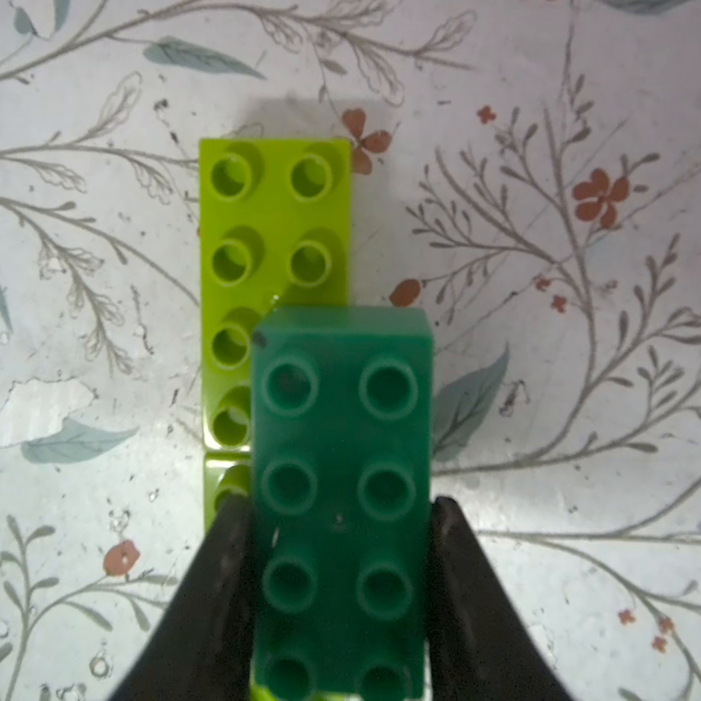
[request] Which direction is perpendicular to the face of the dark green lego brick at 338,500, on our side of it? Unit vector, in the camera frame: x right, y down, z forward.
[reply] (0.01, 0.12, -0.99)
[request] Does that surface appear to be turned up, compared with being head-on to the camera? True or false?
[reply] False
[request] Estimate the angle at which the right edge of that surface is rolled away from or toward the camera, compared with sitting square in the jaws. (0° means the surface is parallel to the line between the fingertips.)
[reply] 0 degrees
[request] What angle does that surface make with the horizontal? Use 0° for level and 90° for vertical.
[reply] 10 degrees
